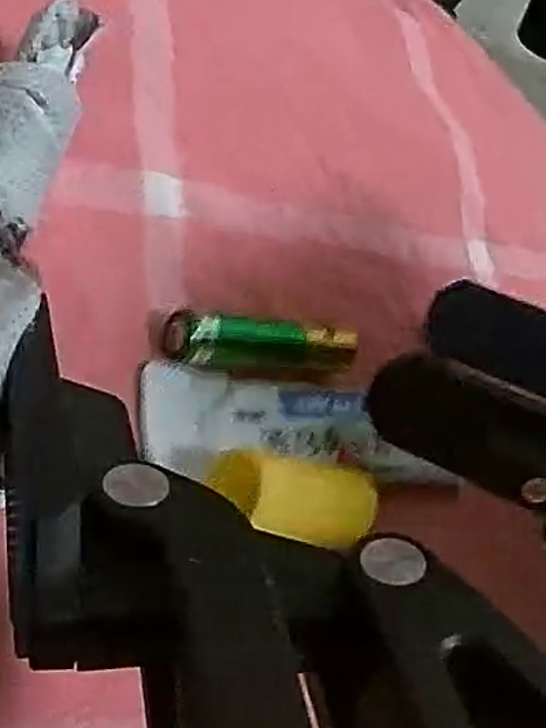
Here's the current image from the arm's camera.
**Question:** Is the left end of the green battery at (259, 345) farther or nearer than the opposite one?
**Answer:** nearer

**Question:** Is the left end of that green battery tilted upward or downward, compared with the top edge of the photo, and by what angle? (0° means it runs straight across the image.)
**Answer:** up by 5 degrees

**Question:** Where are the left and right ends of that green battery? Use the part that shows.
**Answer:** (161, 335) and (357, 353)

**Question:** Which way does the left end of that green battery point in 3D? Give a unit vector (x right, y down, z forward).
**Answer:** (-0.80, -0.08, -0.60)

